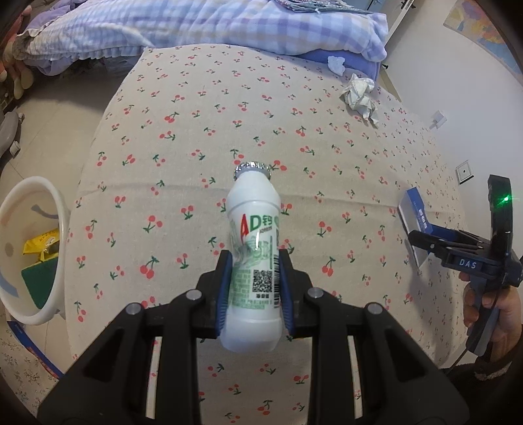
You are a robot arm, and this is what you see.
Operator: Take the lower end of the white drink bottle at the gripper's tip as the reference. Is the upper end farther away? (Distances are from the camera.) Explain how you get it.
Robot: Ends: upper <252, 162>; lower <255, 352>
Axis, lower to upper (right, down, forward): x=-0.03, y=-0.92, z=0.38
Result: yes
